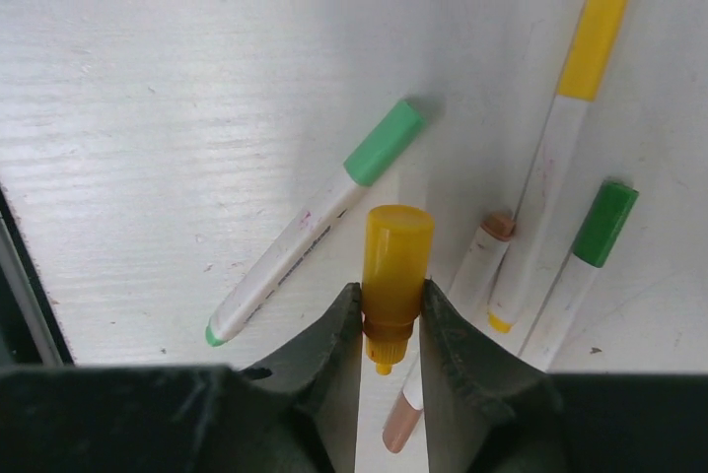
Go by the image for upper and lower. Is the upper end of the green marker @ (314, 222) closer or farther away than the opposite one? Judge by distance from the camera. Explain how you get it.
Ends: upper (413, 109); lower (209, 343)
Axis, lower to upper (right, down, forward): x=0.64, y=-0.69, z=-0.35
Result: closer
